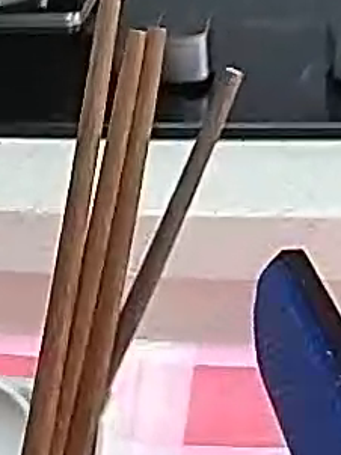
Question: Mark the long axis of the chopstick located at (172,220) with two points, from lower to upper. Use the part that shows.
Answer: (106,370) and (235,68)

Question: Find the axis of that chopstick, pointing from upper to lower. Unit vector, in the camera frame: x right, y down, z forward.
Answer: x=-0.39, y=0.92, z=0.06

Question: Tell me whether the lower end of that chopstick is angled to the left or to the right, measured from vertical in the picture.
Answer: left

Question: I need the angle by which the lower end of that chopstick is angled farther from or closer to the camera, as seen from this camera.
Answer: farther by 3°

